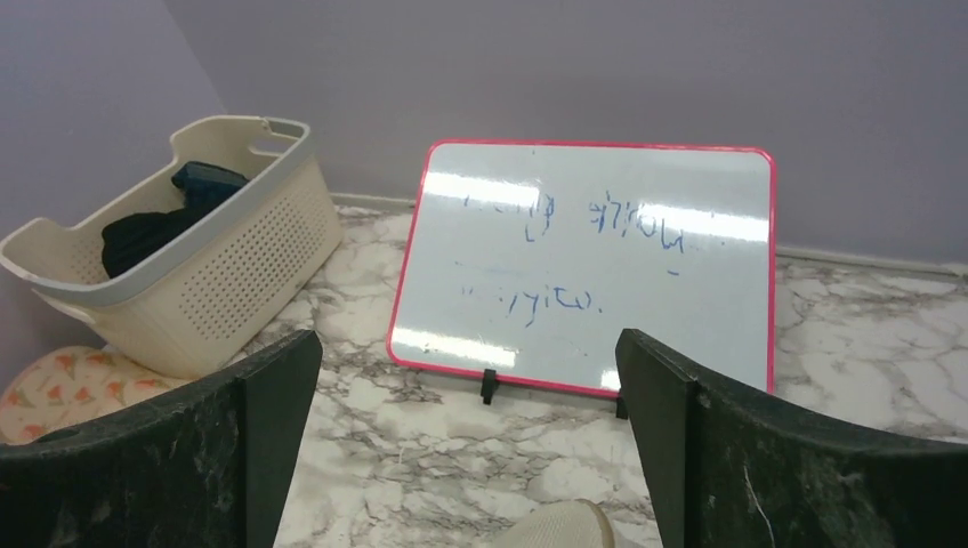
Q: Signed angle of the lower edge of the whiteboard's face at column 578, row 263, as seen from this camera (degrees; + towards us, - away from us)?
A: 18
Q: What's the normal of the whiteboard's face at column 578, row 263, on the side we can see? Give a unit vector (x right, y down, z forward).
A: [-0.23, -0.29, -0.93]
